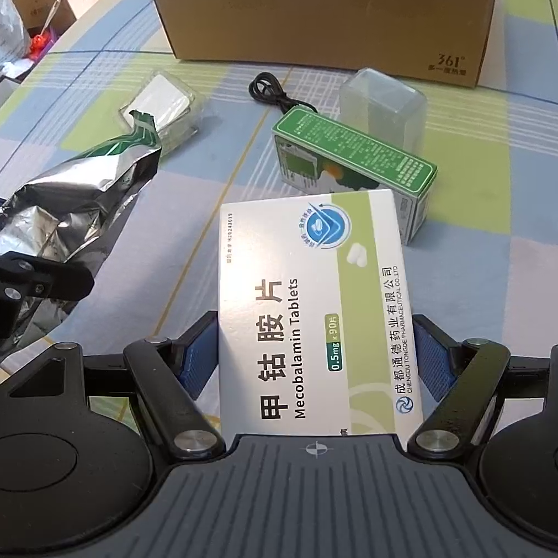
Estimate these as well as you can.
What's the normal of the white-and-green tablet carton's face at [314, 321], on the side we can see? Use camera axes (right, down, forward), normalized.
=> x=-0.15, y=-0.29, z=-0.95
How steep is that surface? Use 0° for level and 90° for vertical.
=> 8°
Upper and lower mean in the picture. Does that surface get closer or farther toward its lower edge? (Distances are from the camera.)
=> Closer
